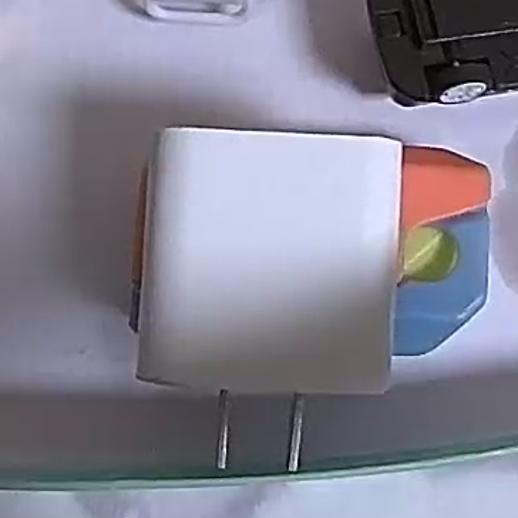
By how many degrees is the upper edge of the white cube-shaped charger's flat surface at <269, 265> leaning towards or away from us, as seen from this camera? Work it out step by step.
Normal (right, down, forward): (0.07, 0.03, -1.00)
Result: towards us by 2 degrees
